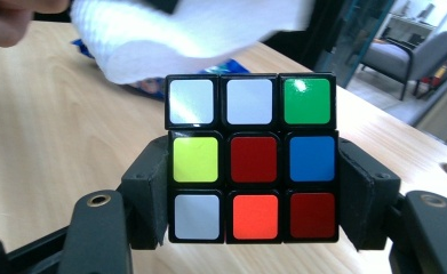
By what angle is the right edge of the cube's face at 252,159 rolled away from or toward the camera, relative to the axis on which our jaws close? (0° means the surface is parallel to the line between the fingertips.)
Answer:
toward the camera by 2°
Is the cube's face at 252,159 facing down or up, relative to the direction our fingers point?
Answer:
up
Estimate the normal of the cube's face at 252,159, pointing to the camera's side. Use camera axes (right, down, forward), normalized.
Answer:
[-0.05, -0.02, -1.00]
